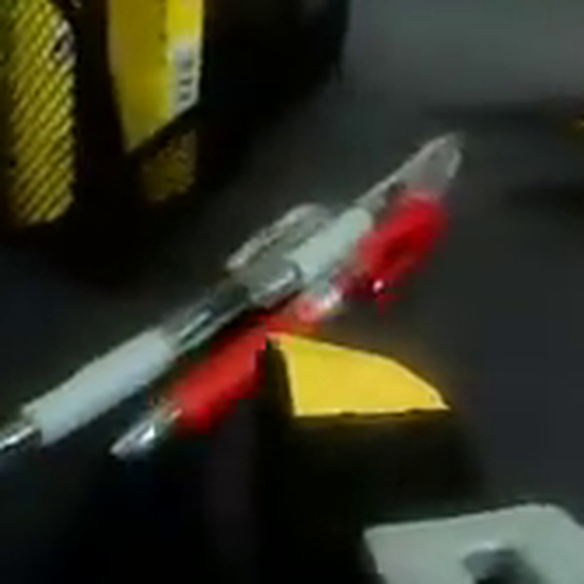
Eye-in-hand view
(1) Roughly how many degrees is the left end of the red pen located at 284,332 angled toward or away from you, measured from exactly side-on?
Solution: 46° toward
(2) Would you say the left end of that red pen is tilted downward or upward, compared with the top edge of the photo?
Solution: Down
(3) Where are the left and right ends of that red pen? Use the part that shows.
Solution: 108,445 and 448,201
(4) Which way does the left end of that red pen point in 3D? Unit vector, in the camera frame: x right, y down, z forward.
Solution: x=-0.59, y=0.40, z=-0.70
